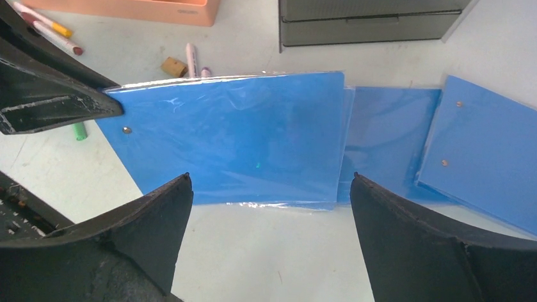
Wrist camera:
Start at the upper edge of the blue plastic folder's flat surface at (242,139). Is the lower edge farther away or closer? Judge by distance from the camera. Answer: farther away
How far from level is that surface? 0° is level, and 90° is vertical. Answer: 60°
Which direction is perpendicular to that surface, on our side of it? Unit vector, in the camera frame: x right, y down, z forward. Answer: x=-0.04, y=0.68, z=-0.74
